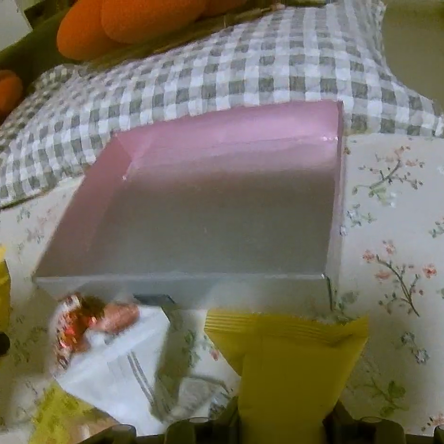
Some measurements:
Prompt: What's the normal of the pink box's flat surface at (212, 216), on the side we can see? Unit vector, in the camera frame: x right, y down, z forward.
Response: [-0.32, -0.65, -0.69]

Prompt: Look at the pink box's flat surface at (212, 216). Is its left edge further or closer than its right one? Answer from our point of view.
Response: Further.

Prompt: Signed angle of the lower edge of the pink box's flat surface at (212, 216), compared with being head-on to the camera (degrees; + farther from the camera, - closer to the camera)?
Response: -44

